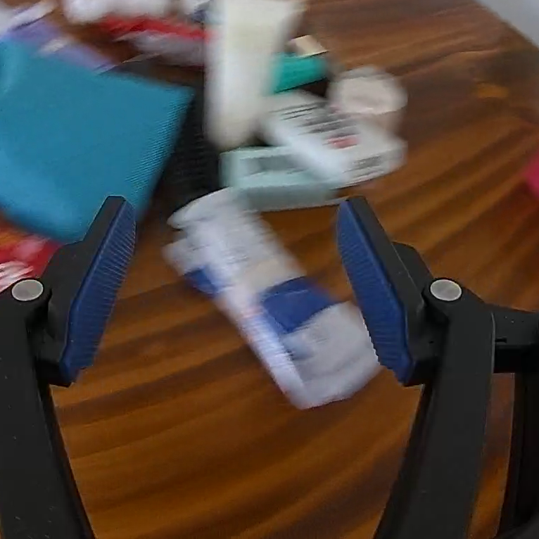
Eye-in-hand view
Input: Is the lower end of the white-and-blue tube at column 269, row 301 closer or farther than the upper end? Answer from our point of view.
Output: closer
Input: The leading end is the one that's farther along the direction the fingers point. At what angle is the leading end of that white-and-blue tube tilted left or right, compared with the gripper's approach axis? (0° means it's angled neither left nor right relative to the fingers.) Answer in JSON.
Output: {"direction": "left", "degrees": 38}
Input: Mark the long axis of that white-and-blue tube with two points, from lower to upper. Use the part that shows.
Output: column 355, row 393 and column 187, row 202
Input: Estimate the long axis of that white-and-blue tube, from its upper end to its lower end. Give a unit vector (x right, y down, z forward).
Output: (0.63, 0.72, -0.29)
